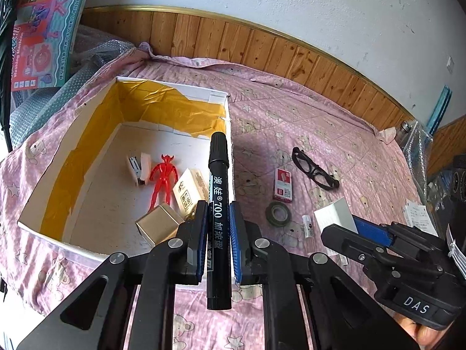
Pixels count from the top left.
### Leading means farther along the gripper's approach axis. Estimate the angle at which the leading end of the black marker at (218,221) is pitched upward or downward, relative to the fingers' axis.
up by 36°

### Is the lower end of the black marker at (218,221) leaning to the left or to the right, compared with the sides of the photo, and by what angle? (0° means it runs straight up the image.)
left by 1°

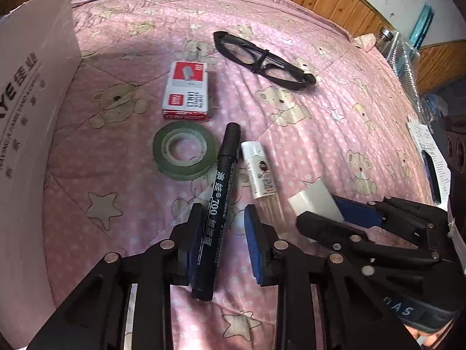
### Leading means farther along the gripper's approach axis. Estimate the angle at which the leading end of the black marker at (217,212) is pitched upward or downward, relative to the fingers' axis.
up by 44°

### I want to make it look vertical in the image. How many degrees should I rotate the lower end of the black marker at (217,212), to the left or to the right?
turn it right by 11°

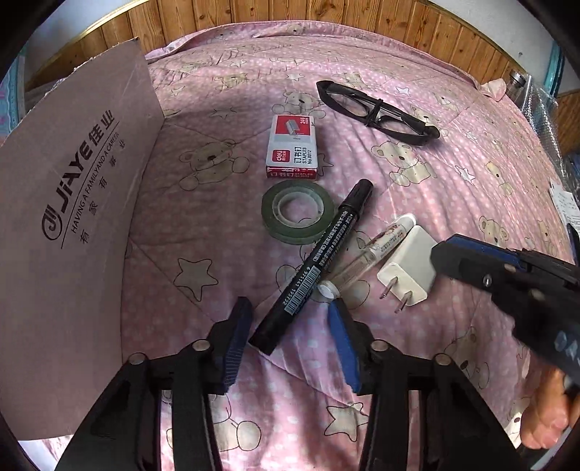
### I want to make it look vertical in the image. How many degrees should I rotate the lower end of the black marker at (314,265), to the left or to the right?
turn it right by 34°

